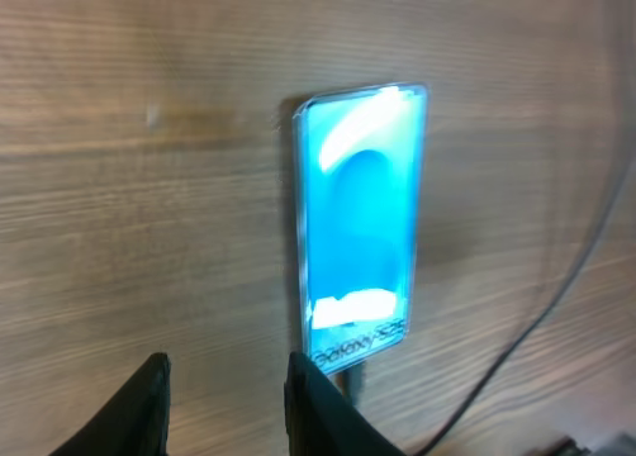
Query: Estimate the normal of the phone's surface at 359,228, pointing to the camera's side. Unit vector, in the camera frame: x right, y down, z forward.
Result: [0.59, 0.29, -0.75]
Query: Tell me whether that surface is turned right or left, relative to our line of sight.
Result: Right.
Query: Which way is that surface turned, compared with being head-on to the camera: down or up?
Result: Down.
